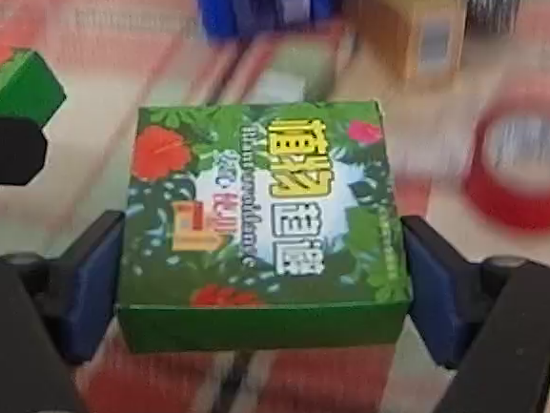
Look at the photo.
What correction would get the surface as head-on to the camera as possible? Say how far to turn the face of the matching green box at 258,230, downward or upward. turn it downward by 35 deg
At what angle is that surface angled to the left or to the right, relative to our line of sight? to the left by 5 deg
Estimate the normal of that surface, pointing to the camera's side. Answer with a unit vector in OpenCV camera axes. x=-0.06, y=-0.60, z=-0.80
